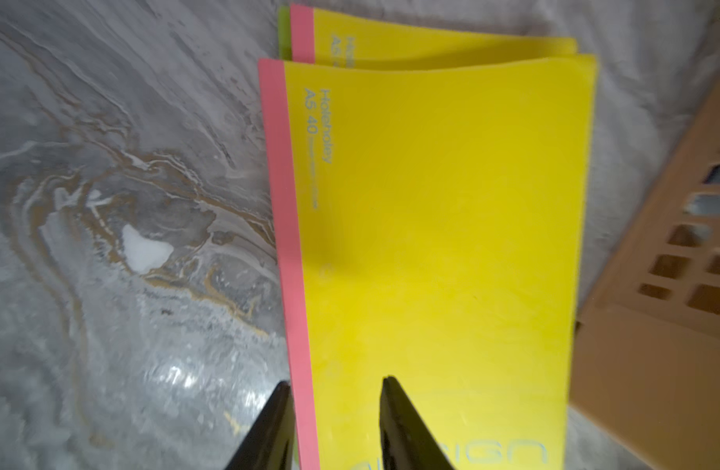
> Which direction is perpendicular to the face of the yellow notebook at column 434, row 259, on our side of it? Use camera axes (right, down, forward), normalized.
(0.24, 0.13, -0.96)
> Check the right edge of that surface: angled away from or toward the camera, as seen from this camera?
away
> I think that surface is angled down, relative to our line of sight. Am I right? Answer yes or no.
yes
